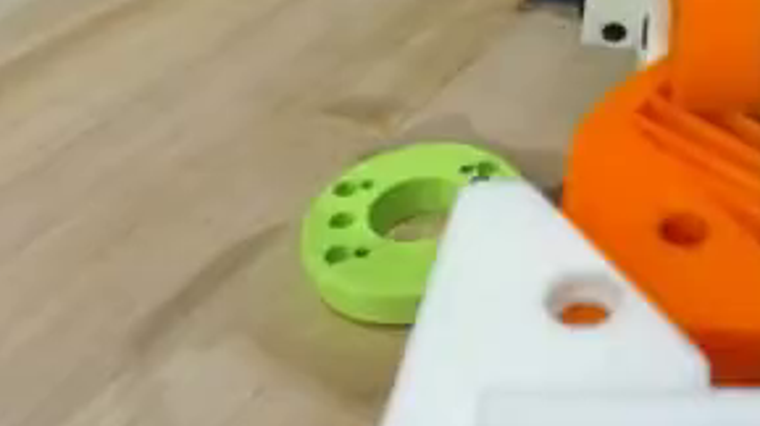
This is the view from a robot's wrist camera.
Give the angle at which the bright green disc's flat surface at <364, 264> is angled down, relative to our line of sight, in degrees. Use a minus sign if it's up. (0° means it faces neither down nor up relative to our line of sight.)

-46

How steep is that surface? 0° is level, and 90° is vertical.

1 degree

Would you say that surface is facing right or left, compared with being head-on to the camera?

left

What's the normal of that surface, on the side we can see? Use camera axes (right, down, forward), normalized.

x=-0.21, y=-0.73, z=-0.65

